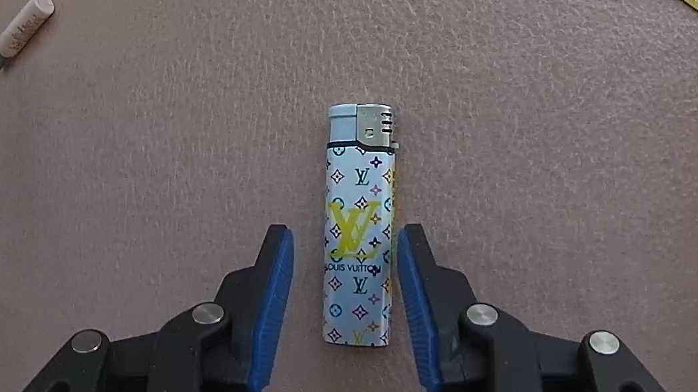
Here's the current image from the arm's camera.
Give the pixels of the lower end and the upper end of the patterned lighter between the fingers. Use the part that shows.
(352, 346) and (363, 103)
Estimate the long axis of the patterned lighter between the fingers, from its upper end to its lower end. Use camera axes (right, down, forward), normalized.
x=-0.04, y=1.00, z=0.01
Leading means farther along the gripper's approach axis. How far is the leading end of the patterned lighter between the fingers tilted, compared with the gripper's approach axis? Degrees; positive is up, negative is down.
67
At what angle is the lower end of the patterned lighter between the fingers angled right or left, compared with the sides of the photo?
2° left
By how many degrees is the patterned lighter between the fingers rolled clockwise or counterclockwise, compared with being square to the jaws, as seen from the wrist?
2° clockwise
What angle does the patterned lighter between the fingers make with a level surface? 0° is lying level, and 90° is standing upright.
4°
